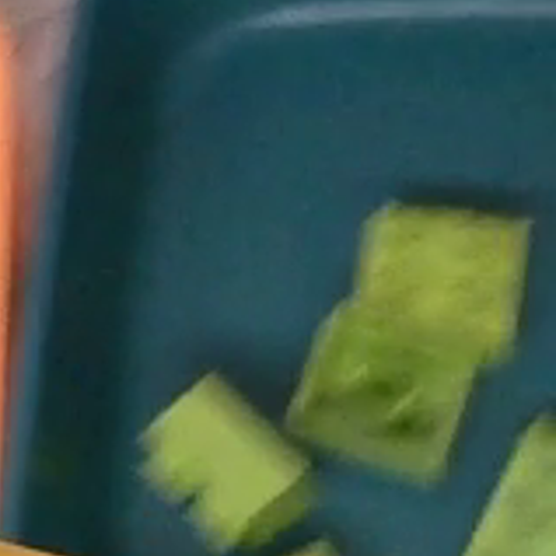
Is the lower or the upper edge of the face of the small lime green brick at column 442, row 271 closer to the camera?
the lower edge

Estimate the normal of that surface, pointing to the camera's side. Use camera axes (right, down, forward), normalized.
[-0.10, -0.38, -0.92]

